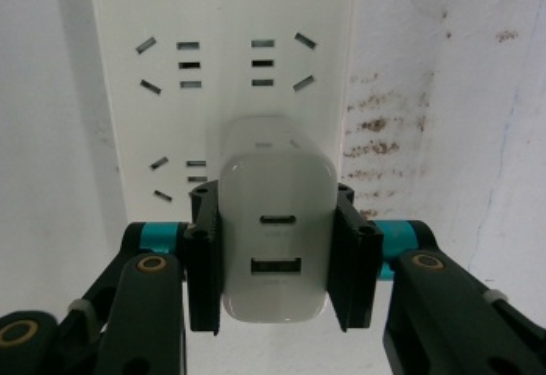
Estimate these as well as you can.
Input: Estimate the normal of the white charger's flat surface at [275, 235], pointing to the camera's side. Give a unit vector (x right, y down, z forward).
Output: [0.15, 0.33, -0.93]
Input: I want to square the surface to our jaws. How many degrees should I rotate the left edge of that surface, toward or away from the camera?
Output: turn it away from the camera by 2 deg
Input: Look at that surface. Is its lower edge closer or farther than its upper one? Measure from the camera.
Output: farther
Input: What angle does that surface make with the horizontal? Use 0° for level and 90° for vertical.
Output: 4 deg
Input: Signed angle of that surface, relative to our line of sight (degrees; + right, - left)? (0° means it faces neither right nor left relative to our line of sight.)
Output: 10
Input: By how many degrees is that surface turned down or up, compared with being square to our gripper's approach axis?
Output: down by 2 deg
